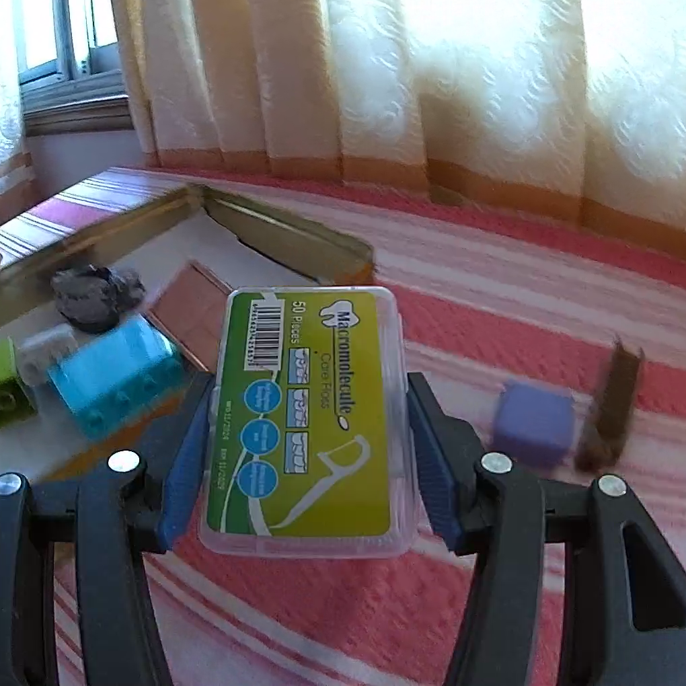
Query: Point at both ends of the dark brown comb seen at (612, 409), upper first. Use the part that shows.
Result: (628, 342) and (590, 474)
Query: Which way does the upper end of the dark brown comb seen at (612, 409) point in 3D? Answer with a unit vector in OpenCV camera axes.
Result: [0.65, -0.52, 0.56]
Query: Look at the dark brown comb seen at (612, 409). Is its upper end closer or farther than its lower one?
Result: farther
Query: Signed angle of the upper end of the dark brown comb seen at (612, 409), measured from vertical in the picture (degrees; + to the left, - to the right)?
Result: -16
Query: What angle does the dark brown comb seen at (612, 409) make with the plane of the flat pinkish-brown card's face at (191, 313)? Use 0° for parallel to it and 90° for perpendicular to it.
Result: 28°
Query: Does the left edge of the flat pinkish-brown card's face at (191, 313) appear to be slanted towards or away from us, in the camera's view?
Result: away
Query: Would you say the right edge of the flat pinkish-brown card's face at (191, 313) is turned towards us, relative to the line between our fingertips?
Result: yes
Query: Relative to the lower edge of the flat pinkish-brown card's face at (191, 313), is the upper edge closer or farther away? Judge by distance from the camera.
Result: farther away
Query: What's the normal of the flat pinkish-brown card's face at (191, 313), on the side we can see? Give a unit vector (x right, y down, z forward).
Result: [-0.11, -0.25, -0.96]
